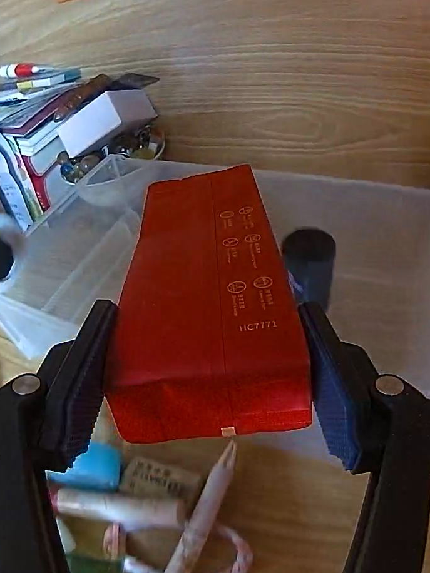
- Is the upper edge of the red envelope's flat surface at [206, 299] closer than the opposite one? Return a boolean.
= false
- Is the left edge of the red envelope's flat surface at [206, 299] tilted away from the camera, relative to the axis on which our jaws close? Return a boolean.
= true
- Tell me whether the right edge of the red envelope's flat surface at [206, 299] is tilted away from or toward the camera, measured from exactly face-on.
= toward
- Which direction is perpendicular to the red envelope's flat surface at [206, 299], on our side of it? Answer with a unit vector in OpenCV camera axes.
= (-0.13, -0.77, -0.63)
